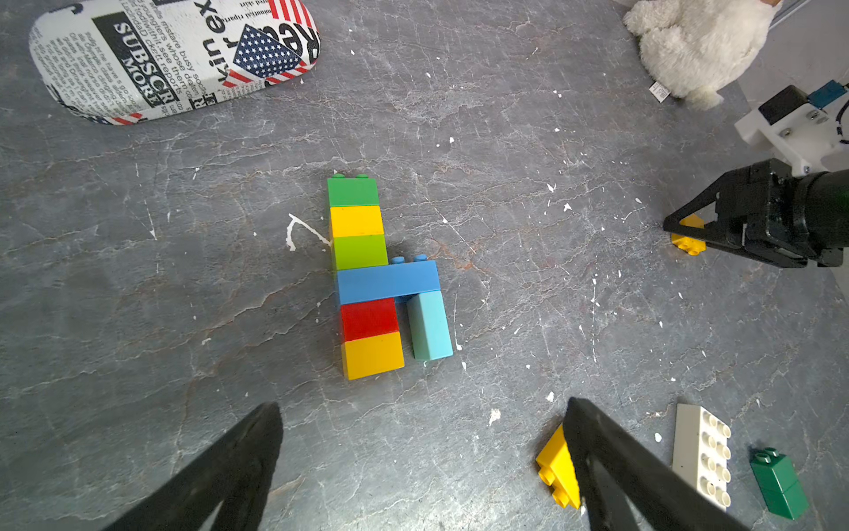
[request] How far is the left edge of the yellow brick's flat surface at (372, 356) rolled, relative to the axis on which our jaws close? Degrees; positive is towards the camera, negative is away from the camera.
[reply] 19
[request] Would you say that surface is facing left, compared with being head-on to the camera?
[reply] No
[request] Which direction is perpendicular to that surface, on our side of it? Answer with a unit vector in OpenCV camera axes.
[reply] (0.33, -0.28, -0.90)
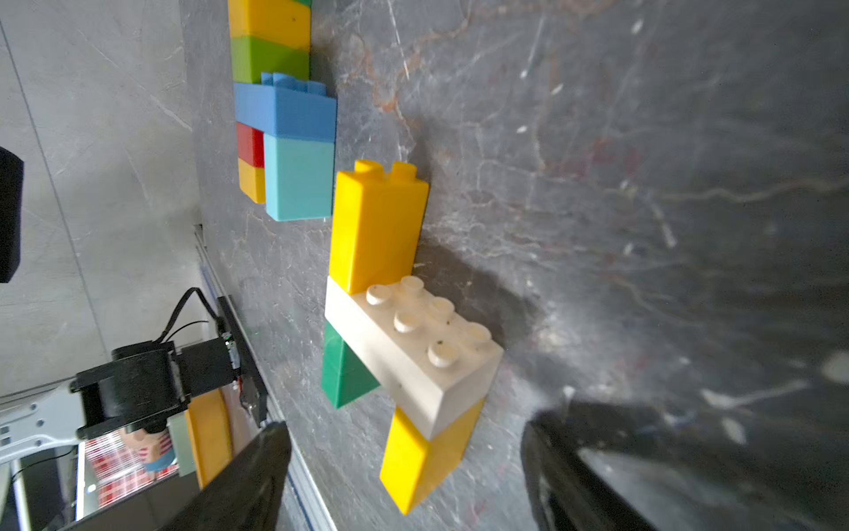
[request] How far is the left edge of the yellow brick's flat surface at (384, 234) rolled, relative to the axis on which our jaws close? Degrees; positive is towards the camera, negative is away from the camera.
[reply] 37
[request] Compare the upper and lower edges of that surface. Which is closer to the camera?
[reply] The upper edge
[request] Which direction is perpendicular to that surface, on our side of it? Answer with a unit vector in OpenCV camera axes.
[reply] (0.63, 0.42, -0.66)
